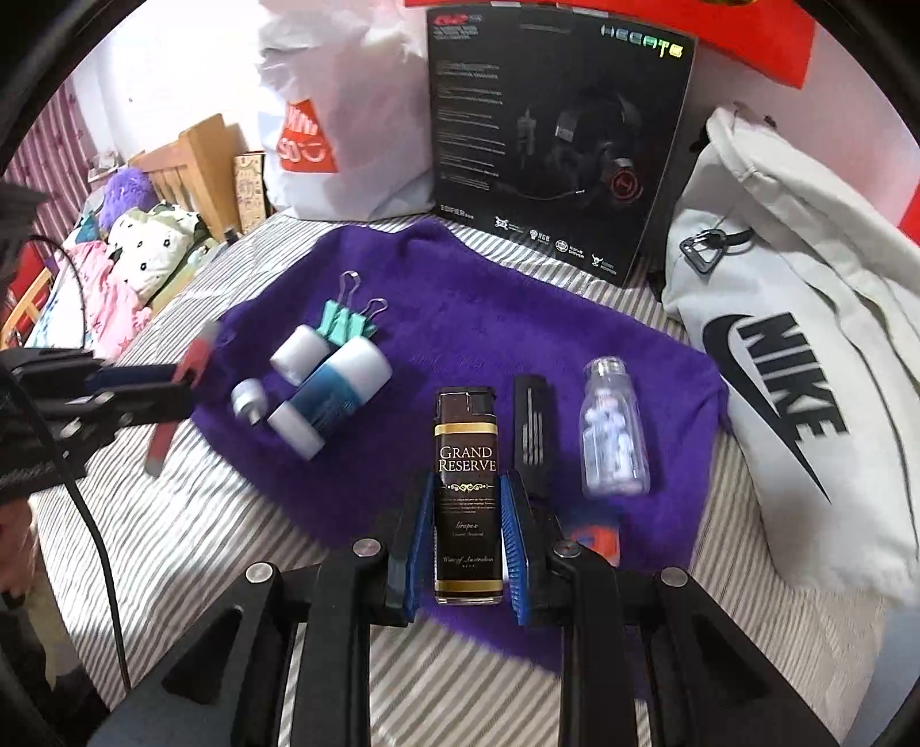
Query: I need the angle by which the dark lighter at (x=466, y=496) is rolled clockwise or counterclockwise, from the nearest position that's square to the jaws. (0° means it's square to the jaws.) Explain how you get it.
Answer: Ends: upper (x=465, y=386); lower (x=468, y=604)
Axis, lower to upper (right, down, forward): [0.00, -0.87, 0.50]
Fingers: [0.02, -0.21, 0.98]
Result: 1 degree counterclockwise
